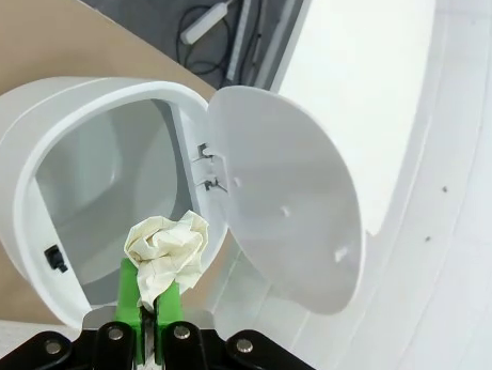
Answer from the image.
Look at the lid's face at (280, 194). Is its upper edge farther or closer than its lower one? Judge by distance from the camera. closer
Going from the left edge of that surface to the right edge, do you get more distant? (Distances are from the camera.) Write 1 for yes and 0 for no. 0
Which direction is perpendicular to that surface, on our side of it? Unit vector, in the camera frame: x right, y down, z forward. x=-0.80, y=0.38, z=-0.47
